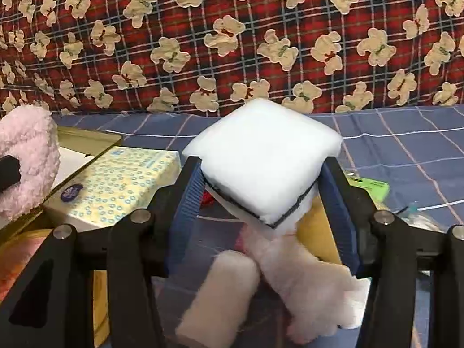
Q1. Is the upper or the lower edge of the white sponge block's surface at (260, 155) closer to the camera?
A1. the lower edge

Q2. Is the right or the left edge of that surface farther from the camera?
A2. the left edge

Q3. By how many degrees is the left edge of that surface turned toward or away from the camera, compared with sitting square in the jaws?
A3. away from the camera by 8 deg

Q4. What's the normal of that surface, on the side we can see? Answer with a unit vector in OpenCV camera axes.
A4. x=-0.22, y=-0.56, z=-0.80

